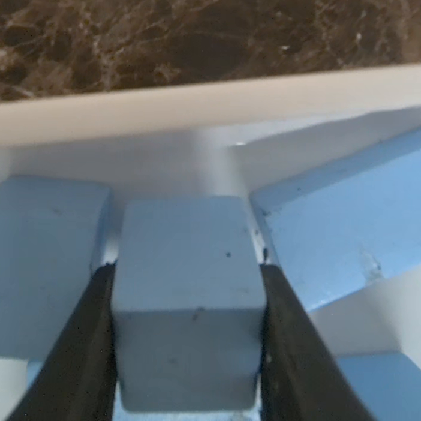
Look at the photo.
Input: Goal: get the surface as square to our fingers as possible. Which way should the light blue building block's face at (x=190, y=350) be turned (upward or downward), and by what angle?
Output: turn it downward by 13°
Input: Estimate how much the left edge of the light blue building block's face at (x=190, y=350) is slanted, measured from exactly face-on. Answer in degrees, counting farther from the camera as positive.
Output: -2
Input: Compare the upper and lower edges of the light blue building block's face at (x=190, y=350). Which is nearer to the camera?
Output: the upper edge
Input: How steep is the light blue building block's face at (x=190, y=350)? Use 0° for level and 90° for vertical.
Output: 18°
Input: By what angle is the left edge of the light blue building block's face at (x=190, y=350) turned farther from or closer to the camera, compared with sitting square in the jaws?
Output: closer to the camera by 1°
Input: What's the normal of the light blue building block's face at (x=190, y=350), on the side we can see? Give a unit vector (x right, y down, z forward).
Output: (0.07, 0.55, -0.83)
